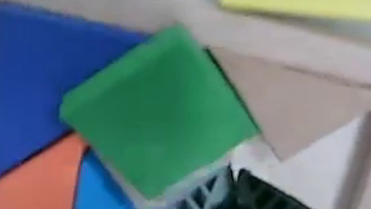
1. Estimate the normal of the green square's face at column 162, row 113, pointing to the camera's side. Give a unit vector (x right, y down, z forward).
x=-0.08, y=0.40, z=-0.92
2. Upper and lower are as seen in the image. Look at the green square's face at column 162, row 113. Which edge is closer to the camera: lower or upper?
Upper.
